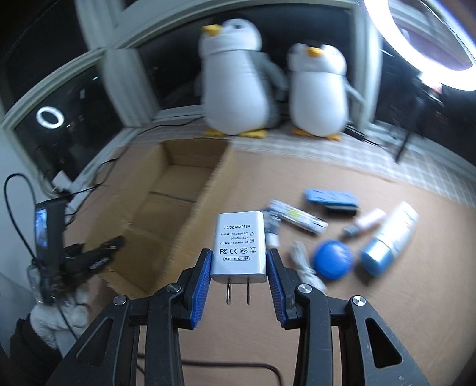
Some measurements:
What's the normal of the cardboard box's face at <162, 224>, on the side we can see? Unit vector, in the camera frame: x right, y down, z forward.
x=-0.18, y=-0.64, z=-0.75
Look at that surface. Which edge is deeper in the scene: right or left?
Left.
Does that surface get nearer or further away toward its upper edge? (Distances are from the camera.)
Further away.
